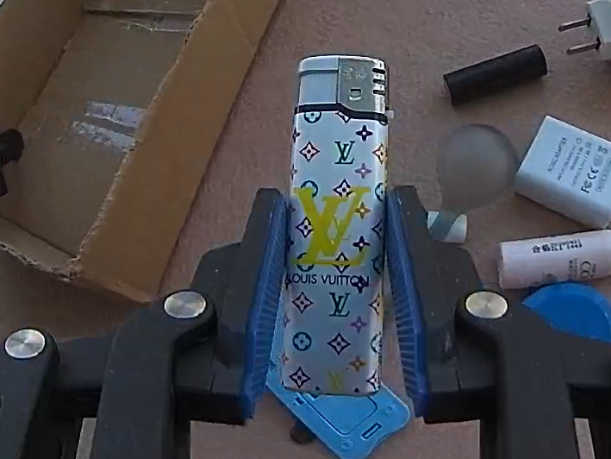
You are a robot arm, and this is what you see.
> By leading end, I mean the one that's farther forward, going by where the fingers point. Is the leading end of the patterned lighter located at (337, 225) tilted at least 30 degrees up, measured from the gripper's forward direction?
yes
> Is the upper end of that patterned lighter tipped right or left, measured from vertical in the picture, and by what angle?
right by 3 degrees
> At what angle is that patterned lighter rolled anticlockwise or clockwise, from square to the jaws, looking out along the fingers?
clockwise by 3 degrees
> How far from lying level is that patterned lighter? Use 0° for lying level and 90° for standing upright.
12 degrees
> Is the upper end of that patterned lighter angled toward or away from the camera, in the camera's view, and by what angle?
away from the camera by 5 degrees
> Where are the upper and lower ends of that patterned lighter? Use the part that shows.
(344, 55) and (329, 394)
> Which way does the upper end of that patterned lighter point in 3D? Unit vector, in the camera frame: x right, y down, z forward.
(0.06, -1.00, 0.08)
